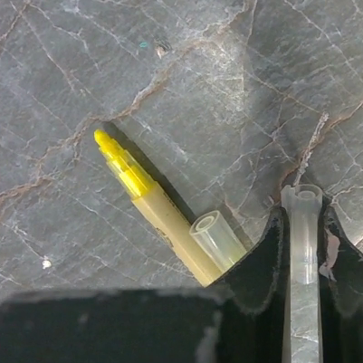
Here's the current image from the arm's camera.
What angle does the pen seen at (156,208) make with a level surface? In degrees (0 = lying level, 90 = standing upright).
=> 5 deg.
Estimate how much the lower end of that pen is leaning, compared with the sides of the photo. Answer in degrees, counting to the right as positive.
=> 37
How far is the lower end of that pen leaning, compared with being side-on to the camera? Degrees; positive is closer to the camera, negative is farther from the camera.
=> -12
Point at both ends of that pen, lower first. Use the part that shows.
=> (213,281) and (96,130)
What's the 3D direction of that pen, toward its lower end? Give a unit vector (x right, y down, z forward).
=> [0.56, 0.81, 0.18]
